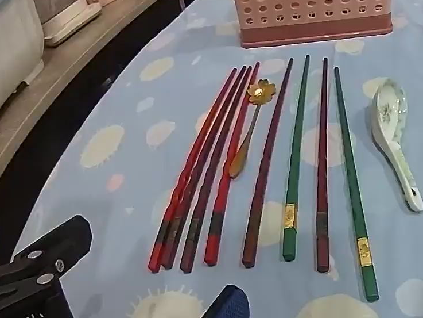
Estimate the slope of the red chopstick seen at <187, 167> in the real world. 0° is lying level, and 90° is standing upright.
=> 0°
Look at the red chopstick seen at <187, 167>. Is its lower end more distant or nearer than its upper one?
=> nearer
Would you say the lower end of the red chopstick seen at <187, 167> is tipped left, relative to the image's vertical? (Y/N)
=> Y
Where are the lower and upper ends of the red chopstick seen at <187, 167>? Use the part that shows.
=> <150, 271> and <235, 68>
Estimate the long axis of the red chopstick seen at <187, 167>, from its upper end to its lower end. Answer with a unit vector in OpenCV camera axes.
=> x=-0.29, y=0.73, z=-0.62
